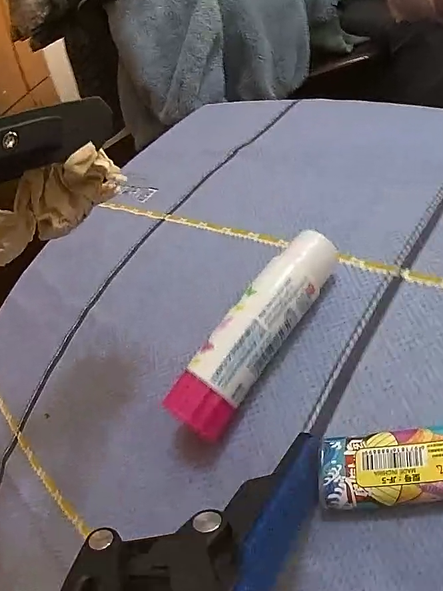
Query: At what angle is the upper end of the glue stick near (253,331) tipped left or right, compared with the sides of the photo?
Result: right by 38 degrees
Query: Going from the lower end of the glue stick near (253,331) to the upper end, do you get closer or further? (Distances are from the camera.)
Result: further
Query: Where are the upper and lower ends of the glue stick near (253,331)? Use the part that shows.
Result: (329,240) and (184,426)
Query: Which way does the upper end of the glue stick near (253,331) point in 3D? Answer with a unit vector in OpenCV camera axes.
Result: [0.65, -0.71, 0.27]
